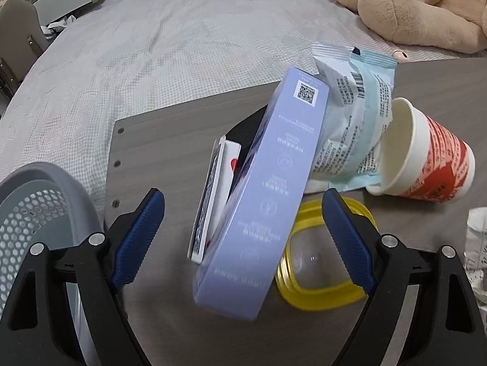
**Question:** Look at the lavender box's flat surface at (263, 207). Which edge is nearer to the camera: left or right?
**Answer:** the left edge

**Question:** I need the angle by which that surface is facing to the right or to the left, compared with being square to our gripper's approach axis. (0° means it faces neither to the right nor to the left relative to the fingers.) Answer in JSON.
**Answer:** {"direction": "right", "degrees": 14}

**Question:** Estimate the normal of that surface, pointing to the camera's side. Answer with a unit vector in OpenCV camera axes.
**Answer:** x=0.21, y=-0.19, z=-0.96

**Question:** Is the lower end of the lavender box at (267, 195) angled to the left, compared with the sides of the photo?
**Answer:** yes

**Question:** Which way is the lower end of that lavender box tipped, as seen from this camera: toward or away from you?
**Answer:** toward

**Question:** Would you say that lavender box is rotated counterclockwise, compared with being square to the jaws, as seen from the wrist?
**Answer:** no

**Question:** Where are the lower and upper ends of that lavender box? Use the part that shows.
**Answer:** (218, 313) and (308, 72)

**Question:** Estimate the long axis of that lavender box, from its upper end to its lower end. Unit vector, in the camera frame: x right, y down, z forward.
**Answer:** x=-0.37, y=0.89, z=-0.26

